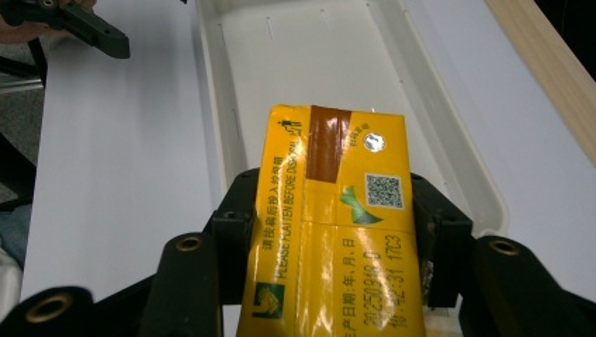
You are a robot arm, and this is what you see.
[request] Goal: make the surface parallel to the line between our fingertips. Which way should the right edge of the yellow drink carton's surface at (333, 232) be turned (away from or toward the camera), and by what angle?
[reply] 0 degrees
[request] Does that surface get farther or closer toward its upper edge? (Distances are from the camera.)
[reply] Farther
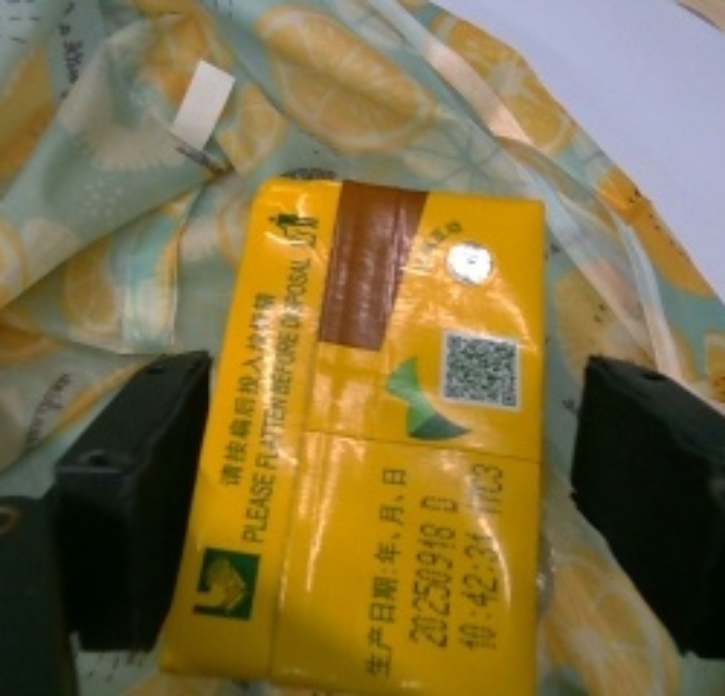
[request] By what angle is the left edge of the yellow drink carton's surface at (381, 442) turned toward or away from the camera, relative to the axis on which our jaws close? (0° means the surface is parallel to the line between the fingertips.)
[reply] 0 degrees
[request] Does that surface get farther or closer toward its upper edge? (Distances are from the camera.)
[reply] Farther
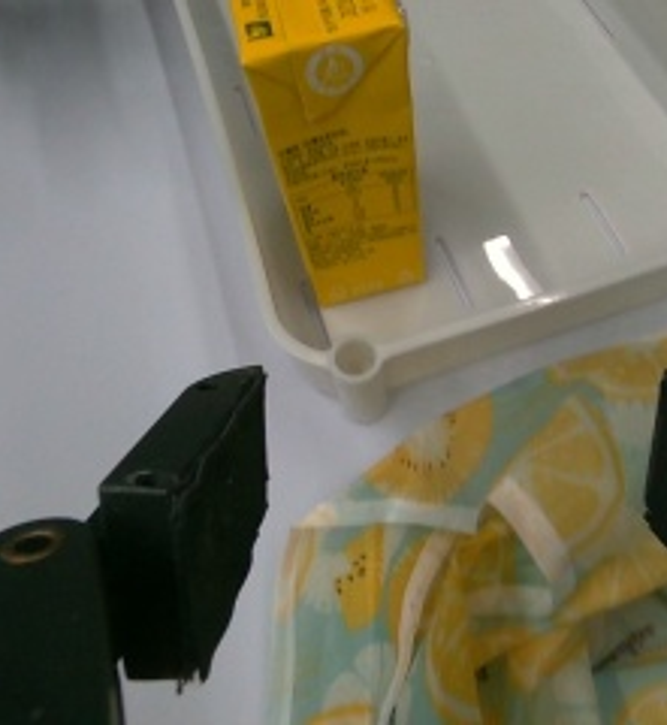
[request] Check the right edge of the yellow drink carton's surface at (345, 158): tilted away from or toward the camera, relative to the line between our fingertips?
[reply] Away from the camera
